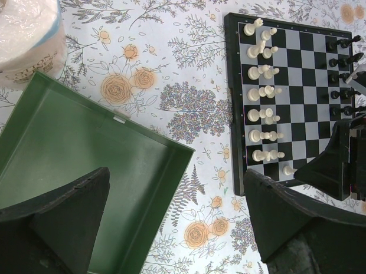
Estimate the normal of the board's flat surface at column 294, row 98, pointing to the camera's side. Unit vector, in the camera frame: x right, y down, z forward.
[0.38, -0.03, -0.93]

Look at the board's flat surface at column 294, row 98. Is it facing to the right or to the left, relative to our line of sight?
To the right.

